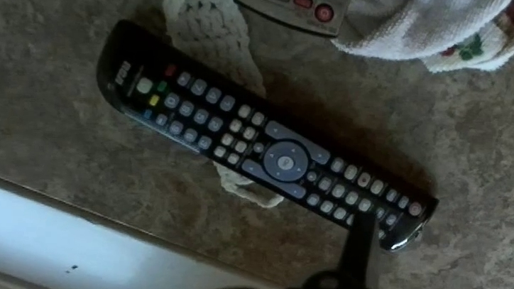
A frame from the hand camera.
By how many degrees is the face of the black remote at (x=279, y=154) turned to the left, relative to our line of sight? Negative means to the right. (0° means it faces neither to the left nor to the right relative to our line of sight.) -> 5
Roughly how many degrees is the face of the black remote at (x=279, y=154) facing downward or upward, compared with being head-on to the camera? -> Down by 23 degrees
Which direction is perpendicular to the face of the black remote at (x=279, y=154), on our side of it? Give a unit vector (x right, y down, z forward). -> x=-0.12, y=0.38, z=-0.92
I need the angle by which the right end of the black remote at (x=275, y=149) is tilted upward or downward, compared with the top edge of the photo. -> Down by 27 degrees
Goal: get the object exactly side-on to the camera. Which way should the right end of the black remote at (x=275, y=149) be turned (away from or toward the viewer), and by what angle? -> Turn it toward the viewer by 6 degrees
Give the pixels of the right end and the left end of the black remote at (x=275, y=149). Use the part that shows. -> (x=426, y=224) and (x=94, y=58)
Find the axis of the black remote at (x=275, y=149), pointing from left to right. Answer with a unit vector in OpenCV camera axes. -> x=0.89, y=0.46, z=0.07
